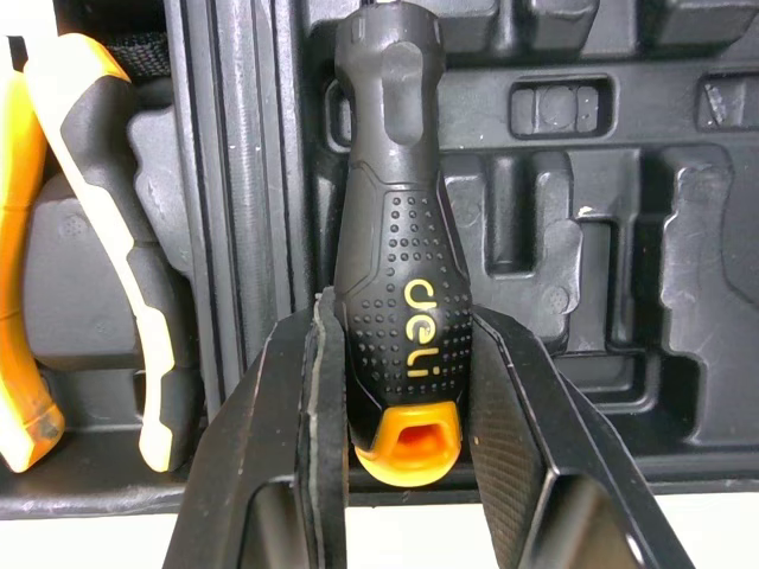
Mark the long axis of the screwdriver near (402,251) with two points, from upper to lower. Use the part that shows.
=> (393,1) and (410,486)
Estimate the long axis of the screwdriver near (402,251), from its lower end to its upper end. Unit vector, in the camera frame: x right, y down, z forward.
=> (-0.02, -0.99, 0.16)
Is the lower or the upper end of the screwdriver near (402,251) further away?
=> upper
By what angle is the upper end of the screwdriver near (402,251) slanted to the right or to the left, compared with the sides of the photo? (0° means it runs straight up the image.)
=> left by 2 degrees
